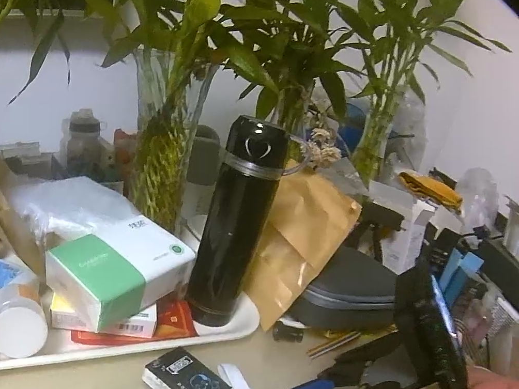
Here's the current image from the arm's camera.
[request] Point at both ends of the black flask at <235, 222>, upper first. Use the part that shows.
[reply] <266, 122> and <199, 322>
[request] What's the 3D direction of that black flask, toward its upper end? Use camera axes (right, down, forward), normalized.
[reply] x=0.33, y=-0.90, z=-0.27
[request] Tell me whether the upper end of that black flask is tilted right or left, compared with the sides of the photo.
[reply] right
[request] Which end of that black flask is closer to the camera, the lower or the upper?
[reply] the upper end
